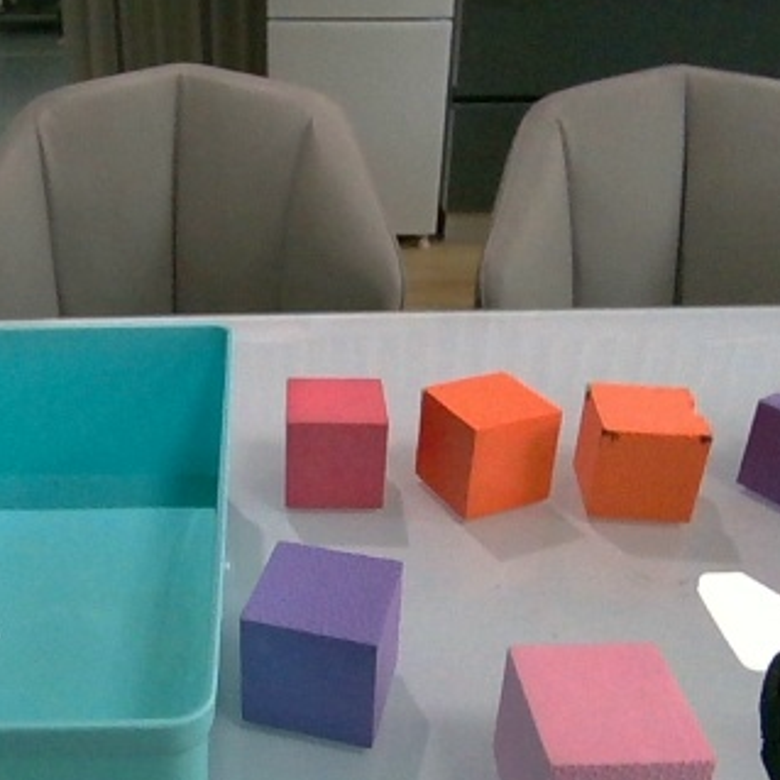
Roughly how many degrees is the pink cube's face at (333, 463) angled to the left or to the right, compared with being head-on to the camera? To the right by 4°
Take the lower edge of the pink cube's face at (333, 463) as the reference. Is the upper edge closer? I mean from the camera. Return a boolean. True
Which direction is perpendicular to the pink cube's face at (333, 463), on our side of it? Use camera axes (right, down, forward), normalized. x=0.11, y=0.48, z=-0.87
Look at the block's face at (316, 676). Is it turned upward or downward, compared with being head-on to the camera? Downward
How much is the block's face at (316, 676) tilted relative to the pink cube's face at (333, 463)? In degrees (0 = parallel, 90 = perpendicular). 15°
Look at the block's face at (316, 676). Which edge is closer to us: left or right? The right edge
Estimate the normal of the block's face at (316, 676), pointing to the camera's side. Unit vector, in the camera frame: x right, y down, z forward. x=-0.14, y=0.47, z=-0.87
